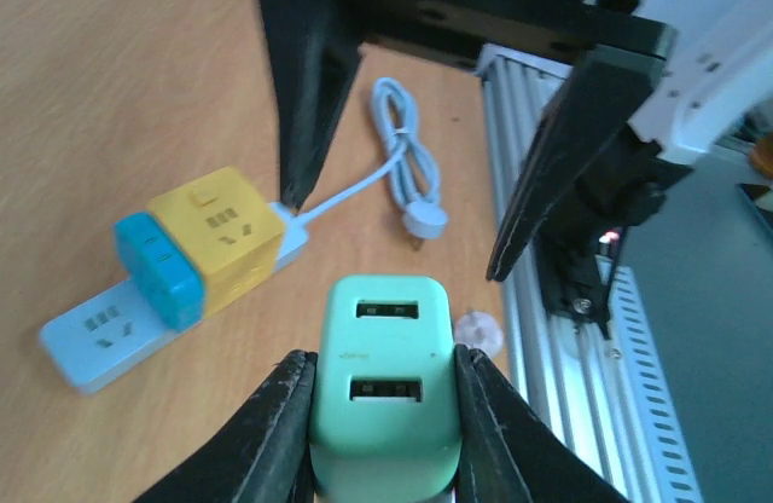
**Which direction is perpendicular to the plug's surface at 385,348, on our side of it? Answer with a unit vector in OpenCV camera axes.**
[0.03, -0.71, -0.70]

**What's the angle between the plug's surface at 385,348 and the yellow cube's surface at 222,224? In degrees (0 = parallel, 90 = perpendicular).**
22 degrees

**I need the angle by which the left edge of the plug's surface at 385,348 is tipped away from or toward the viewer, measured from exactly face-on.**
Toward by 2 degrees

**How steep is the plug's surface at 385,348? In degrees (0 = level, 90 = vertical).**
22 degrees

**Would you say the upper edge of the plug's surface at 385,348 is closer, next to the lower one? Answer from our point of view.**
No

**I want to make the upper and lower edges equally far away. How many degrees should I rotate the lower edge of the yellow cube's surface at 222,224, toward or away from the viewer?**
Turn it away from the viewer by 34 degrees

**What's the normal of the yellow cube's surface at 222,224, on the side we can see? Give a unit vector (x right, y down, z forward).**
[0.36, -0.52, -0.78]

